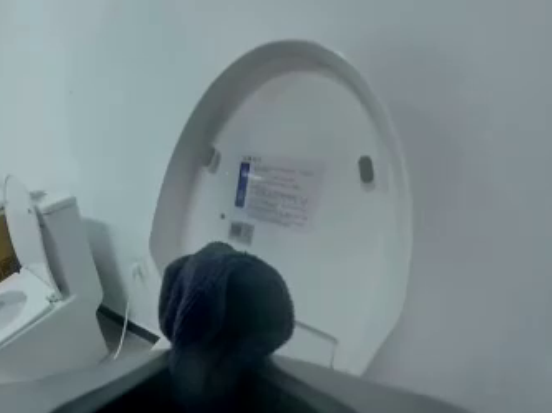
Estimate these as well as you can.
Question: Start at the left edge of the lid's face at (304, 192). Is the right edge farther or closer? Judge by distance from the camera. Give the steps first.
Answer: Normal (right, down, forward): (-0.34, 0.17, -0.93)
Result: closer

